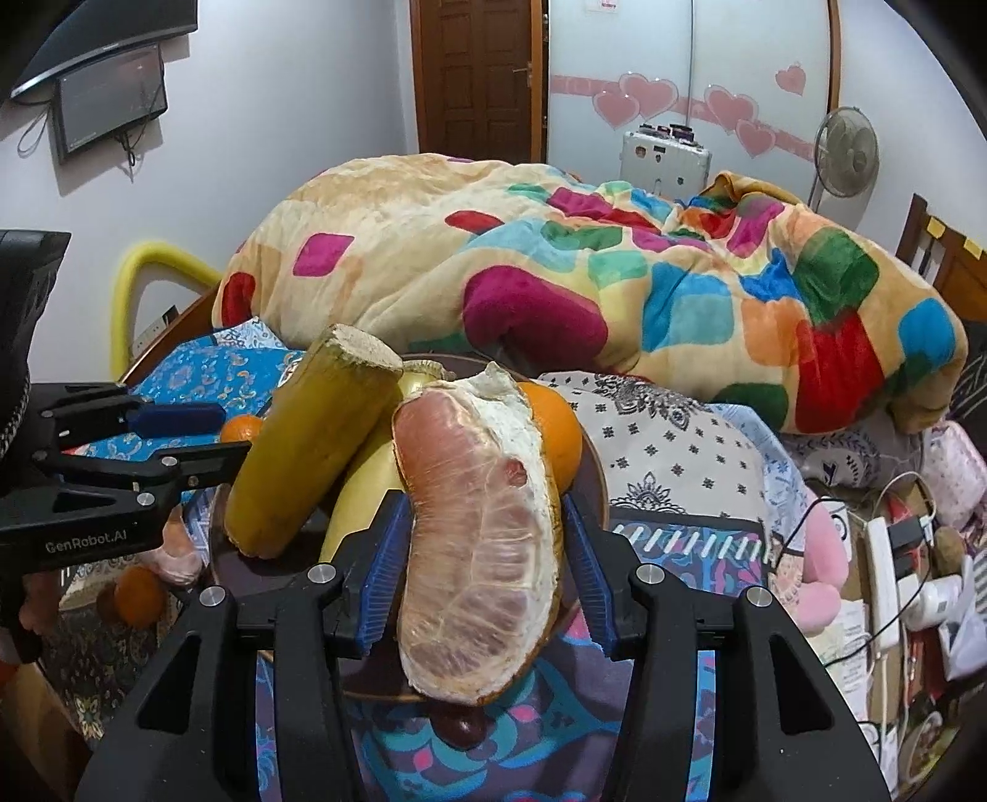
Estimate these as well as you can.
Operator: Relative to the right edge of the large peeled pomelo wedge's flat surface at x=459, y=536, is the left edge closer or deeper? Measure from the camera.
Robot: deeper
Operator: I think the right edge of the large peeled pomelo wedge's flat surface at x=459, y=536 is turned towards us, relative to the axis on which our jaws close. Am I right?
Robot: yes
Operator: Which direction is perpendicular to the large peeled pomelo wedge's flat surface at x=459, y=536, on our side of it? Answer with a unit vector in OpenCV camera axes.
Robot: x=-0.35, y=-0.36, z=-0.87
